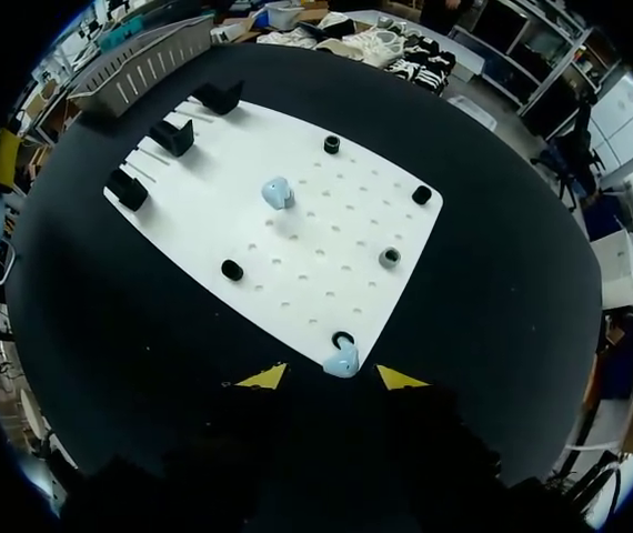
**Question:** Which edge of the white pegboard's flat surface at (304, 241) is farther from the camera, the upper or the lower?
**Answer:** upper

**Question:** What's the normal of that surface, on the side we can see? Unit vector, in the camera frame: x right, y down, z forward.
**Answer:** x=0.02, y=-0.24, z=-0.97

